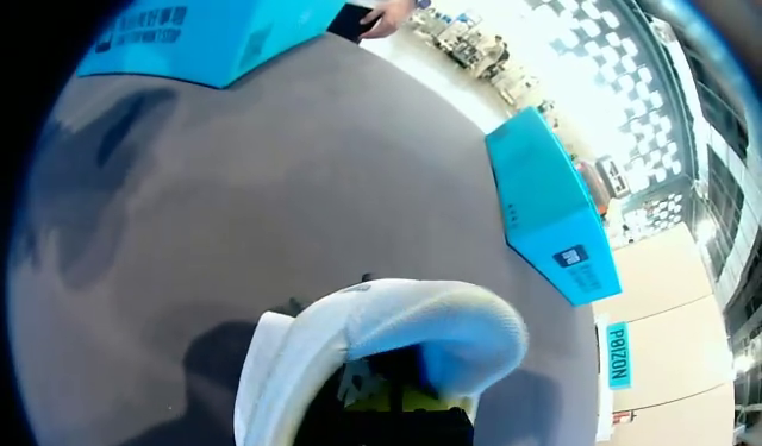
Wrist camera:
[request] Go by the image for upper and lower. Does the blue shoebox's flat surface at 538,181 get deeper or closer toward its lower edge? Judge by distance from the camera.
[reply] closer
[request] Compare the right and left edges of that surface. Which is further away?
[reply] the left edge
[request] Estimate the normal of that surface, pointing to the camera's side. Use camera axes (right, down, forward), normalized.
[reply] [-0.85, -0.40, -0.34]
